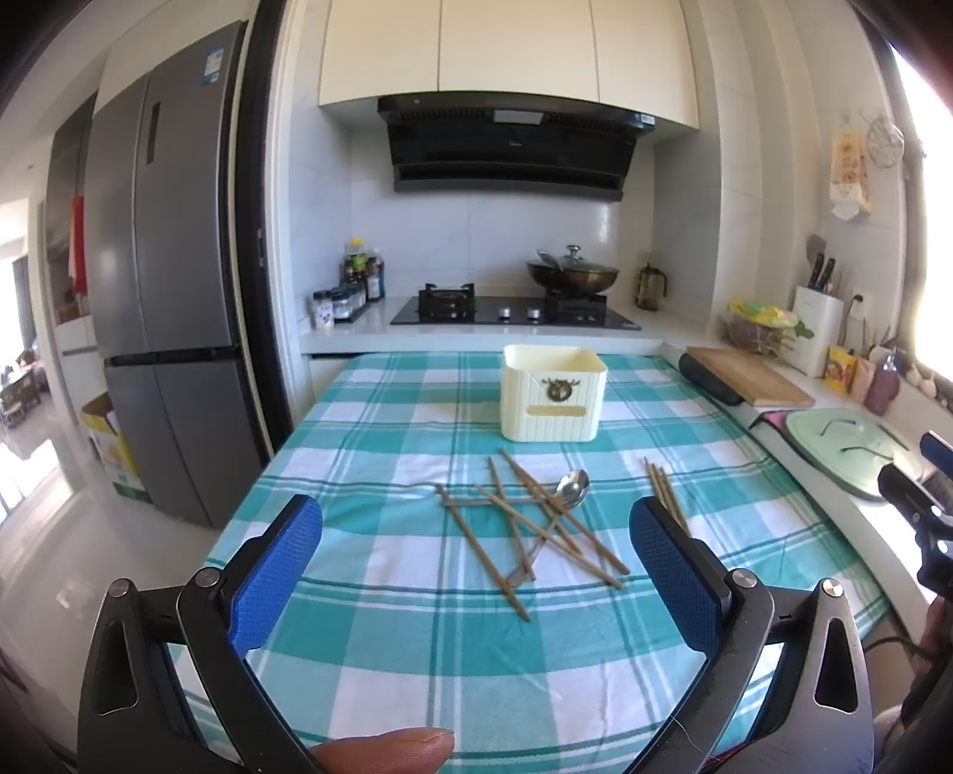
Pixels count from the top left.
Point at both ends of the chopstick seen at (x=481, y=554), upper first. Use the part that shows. (x=436, y=485) and (x=528, y=621)
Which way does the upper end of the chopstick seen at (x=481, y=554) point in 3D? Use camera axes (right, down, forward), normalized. [-0.44, -0.37, 0.82]
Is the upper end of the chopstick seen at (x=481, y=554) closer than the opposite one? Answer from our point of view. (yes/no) No
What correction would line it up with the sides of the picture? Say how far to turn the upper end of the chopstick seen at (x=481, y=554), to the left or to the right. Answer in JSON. {"turn": "right", "degrees": 34}
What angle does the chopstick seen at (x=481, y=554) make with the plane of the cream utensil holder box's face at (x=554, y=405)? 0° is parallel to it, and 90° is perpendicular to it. 62 deg
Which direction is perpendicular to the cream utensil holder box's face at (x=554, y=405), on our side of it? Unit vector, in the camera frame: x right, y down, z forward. [-0.02, 0.43, -0.90]
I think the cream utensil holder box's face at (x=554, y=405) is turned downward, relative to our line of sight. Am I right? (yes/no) Yes
